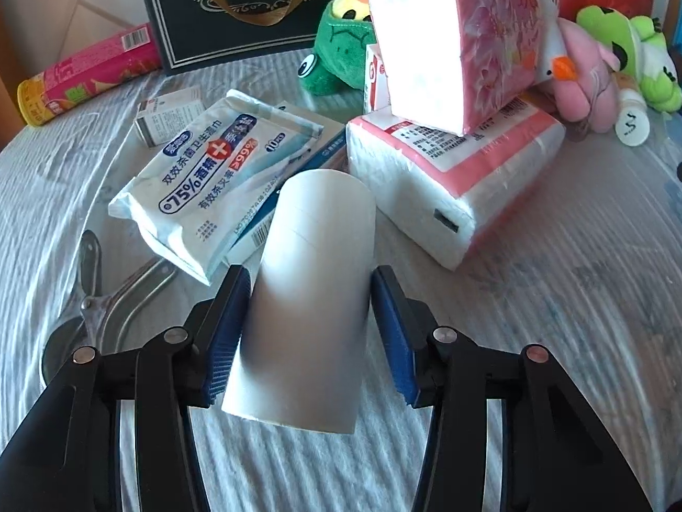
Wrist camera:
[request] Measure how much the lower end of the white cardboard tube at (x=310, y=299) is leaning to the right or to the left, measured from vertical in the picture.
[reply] 9 deg left
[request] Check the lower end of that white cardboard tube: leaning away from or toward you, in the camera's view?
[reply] Toward
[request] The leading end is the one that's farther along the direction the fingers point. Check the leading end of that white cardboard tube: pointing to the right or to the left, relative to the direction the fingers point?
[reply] Right
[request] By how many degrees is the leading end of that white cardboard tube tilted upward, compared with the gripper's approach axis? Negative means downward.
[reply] 34
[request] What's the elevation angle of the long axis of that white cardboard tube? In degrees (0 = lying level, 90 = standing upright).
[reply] 2 deg
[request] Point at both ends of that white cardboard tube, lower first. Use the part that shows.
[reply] (x=289, y=427) and (x=330, y=169)
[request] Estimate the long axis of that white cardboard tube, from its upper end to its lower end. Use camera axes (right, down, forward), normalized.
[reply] [-0.09, 0.87, -0.49]
